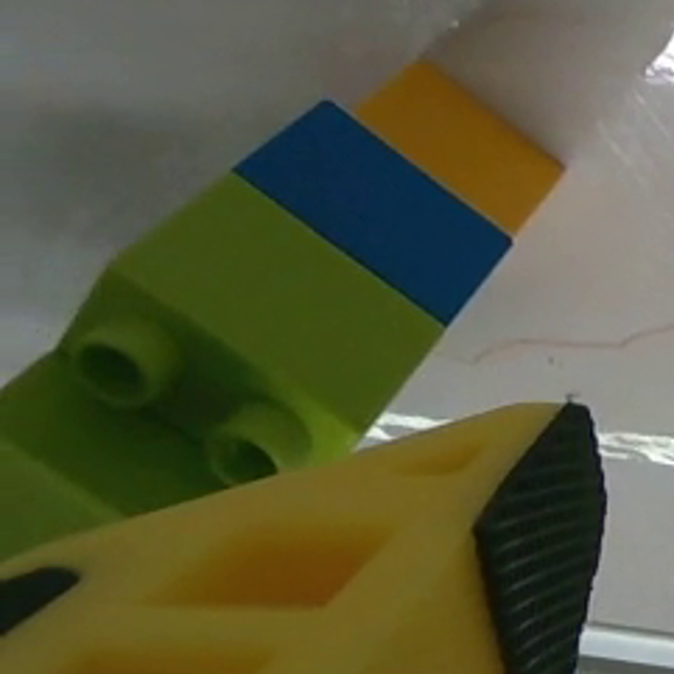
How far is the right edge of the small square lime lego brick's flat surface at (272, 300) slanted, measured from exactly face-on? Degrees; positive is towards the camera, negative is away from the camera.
-12
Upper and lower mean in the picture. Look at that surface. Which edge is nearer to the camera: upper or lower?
lower
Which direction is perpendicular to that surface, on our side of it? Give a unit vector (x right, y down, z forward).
[0.22, -0.47, -0.86]
